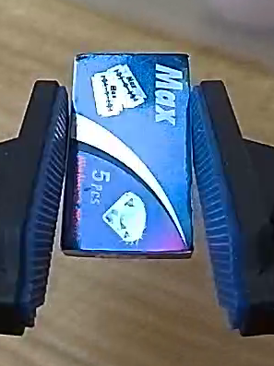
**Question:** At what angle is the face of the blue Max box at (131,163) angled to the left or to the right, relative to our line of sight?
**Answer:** 0°

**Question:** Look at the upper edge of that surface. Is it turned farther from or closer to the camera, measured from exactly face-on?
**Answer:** Farther

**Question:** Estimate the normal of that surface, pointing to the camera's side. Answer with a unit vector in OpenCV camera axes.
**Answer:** x=0.01, y=-0.28, z=-0.96

